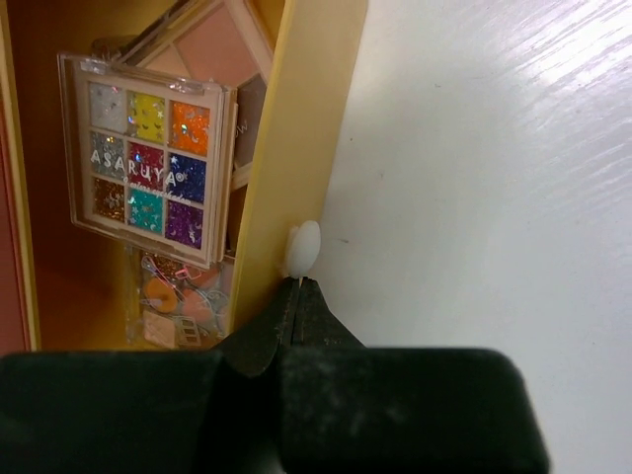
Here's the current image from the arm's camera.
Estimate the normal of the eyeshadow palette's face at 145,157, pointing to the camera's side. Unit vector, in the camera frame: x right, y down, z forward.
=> (-0.32, 0.25, -0.91)
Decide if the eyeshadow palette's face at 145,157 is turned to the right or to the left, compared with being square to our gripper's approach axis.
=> Left.
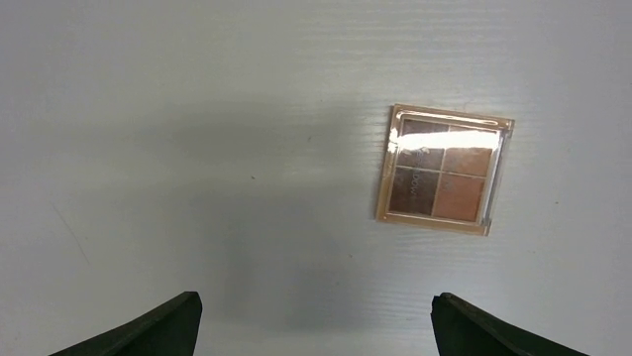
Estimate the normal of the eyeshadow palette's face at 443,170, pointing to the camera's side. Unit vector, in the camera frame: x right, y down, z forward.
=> (-0.07, 0.07, -0.99)
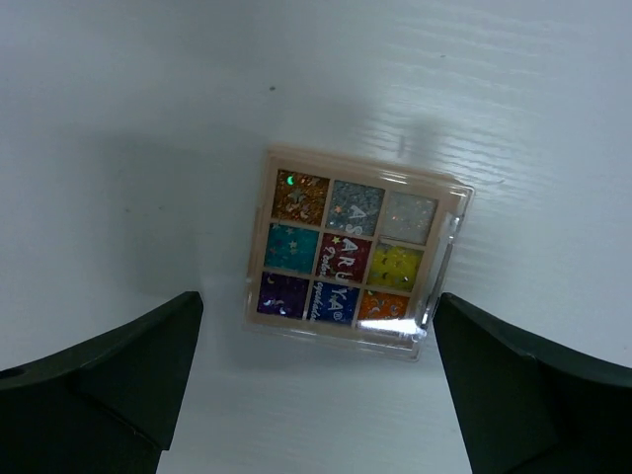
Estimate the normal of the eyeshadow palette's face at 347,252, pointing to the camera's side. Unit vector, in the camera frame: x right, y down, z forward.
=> (0.00, 0.33, -0.94)
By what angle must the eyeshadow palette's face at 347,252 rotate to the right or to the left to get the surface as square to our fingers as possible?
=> Turn it left by 1°.
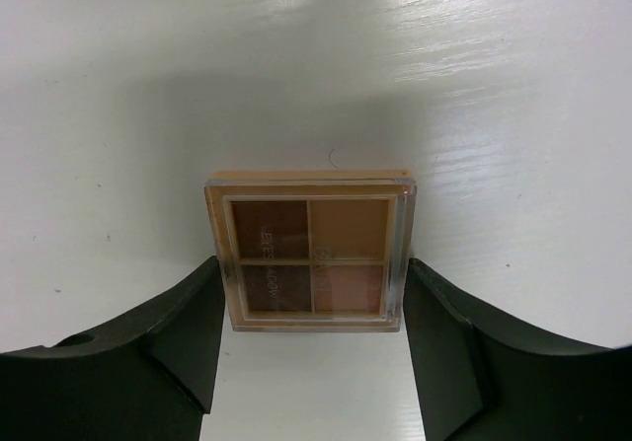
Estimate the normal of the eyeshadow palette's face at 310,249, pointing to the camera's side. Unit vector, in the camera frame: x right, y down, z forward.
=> (-0.03, 0.54, -0.84)
